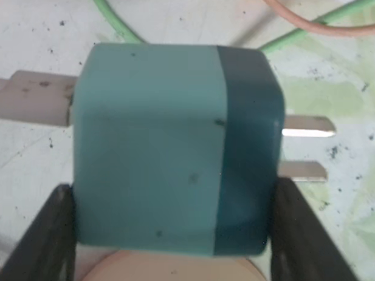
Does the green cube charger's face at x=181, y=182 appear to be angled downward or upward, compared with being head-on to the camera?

downward

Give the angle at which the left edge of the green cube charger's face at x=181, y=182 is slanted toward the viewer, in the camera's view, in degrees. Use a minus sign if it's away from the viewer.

0

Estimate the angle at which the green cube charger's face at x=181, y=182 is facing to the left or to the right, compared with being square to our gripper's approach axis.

1° to the left

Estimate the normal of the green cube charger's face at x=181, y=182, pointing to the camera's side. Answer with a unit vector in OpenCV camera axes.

x=0.02, y=0.52, z=-0.85

